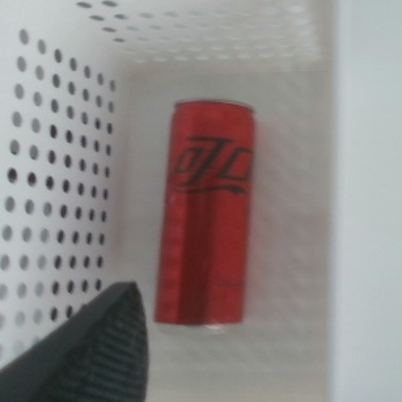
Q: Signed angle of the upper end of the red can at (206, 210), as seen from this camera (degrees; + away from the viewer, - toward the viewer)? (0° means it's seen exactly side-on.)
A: 3
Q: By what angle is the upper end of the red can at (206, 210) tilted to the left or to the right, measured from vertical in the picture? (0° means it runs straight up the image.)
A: To the right by 3°.
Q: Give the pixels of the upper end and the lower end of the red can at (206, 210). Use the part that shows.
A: (213, 100) and (200, 325)
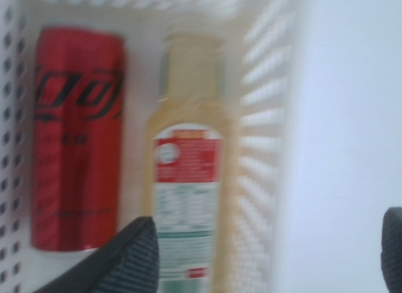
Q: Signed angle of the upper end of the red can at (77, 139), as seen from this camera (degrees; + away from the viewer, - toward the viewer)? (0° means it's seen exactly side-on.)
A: -3
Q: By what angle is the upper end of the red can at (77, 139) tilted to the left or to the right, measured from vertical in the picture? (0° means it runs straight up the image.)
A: To the right by 1°.
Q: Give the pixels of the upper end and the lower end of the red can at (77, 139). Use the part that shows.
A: (80, 28) and (74, 250)
